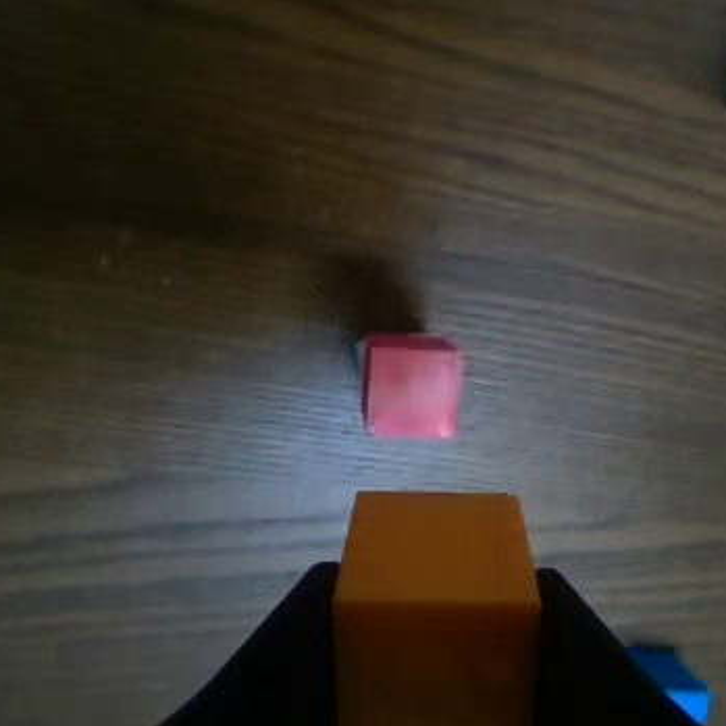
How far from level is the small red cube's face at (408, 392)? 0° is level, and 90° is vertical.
6 degrees

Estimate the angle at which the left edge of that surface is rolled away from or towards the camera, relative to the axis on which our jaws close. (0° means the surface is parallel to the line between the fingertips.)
Towards by 8 degrees

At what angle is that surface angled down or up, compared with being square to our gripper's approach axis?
Up by 11 degrees

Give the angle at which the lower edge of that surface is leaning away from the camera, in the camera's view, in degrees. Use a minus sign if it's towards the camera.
18

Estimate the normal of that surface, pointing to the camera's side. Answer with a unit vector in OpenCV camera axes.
(0.03, 0.27, -0.96)

